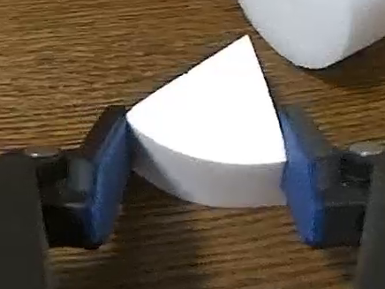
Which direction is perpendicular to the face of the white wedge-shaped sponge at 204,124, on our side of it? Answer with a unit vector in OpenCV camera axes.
x=-0.03, y=-0.66, z=-0.75

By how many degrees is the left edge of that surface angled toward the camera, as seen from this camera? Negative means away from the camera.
-1

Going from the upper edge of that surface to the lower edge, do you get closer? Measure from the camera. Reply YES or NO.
YES

